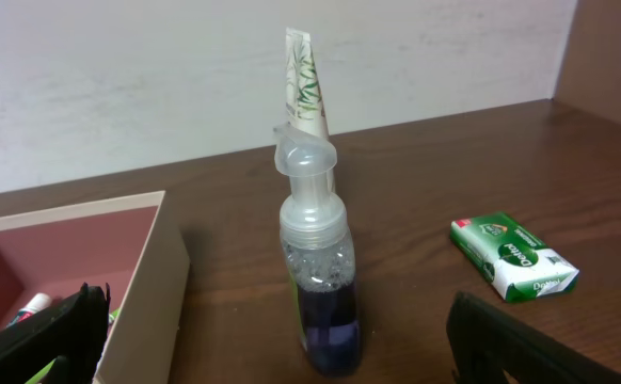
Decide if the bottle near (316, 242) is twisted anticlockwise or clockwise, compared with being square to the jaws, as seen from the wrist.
anticlockwise

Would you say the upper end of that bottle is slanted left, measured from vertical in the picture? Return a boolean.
true

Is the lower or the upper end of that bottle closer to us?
upper

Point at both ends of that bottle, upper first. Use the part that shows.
(297, 122) and (337, 375)

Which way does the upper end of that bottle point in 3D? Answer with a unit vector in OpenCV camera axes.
x=-0.15, y=-0.94, z=-0.32

